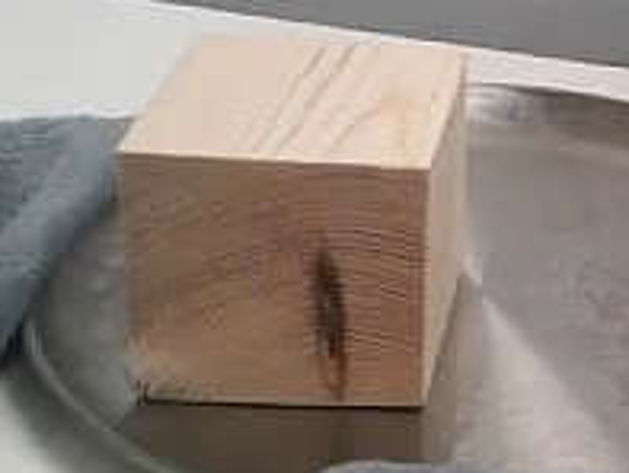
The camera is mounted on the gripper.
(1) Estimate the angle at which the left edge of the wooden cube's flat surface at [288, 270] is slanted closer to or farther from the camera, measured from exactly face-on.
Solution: Farther from the camera by 11 deg
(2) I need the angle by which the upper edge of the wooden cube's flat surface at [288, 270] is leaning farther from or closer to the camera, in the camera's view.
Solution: Closer to the camera by 30 deg
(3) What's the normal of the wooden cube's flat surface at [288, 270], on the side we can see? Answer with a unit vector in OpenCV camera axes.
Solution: [-0.16, 0.48, -0.86]
